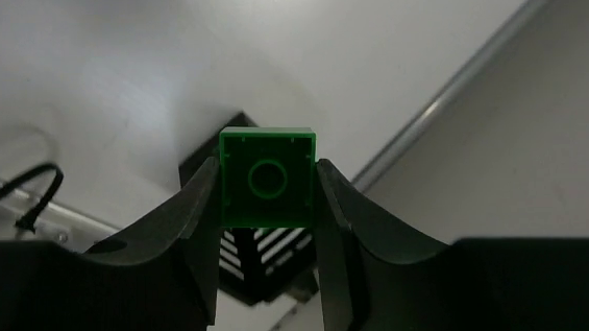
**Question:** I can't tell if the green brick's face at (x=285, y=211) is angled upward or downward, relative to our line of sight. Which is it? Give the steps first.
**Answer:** Normal (right, down, forward): (0.08, 0.19, -0.98)
Result: downward

